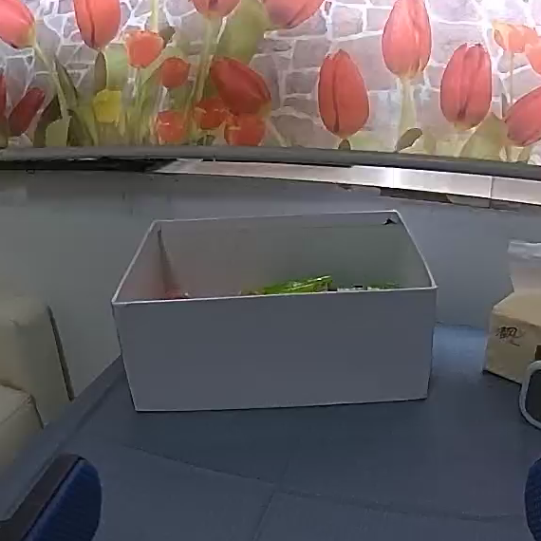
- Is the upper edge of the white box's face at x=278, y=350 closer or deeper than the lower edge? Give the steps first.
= Normal (right, down, forward): x=-0.01, y=0.42, z=-0.91
Result: closer
